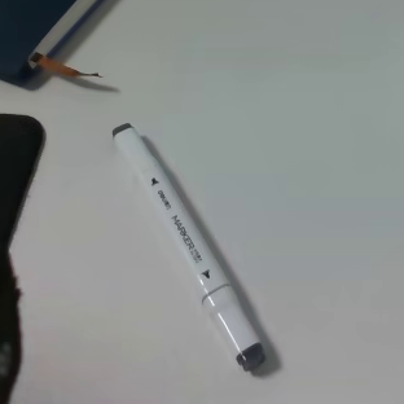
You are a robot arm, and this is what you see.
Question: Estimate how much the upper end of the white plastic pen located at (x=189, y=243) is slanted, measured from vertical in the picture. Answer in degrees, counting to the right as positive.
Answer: -29

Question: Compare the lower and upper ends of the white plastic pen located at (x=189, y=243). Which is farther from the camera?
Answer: the upper end

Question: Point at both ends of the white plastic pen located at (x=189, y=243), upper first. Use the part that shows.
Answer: (x=122, y=125) and (x=258, y=367)

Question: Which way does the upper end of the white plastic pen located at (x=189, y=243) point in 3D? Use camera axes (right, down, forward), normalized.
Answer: [-0.45, -0.74, 0.50]

